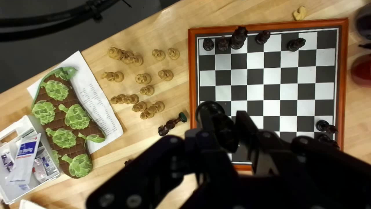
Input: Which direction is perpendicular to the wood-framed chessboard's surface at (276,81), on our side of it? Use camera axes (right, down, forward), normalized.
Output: [-0.16, 0.09, -0.98]
